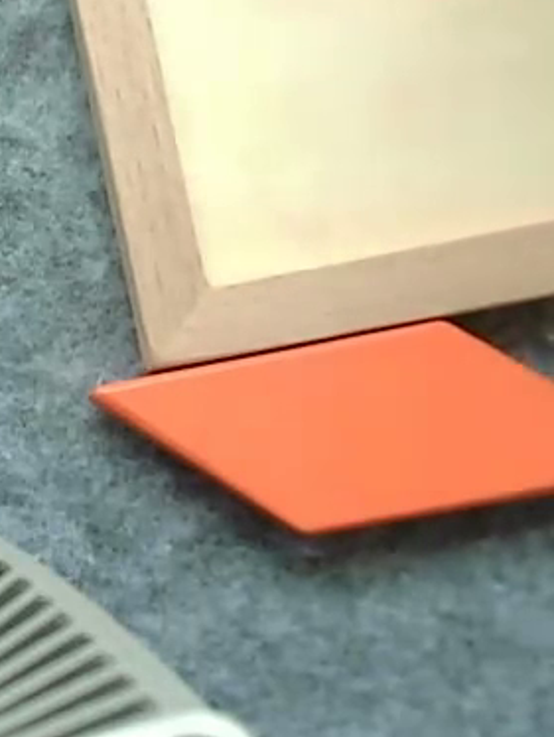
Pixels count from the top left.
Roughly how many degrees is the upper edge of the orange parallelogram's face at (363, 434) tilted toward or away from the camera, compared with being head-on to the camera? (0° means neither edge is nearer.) away by 2°
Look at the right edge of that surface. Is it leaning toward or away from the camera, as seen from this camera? away
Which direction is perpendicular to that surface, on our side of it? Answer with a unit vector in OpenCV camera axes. x=0.22, y=-0.10, z=-0.97
